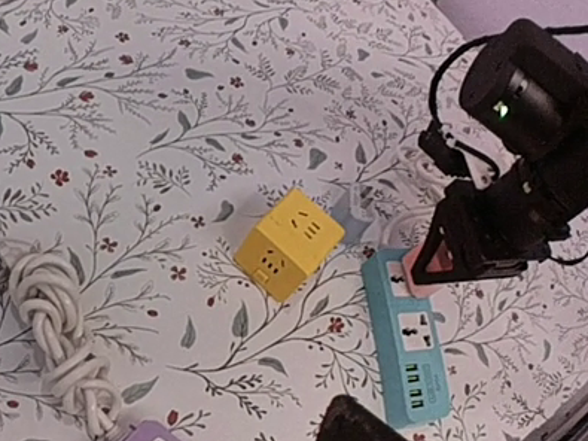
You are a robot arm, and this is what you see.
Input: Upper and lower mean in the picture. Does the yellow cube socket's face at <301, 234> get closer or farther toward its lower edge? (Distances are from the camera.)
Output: closer
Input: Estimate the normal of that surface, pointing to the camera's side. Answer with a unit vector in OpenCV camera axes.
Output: x=0.38, y=-0.51, z=-0.77
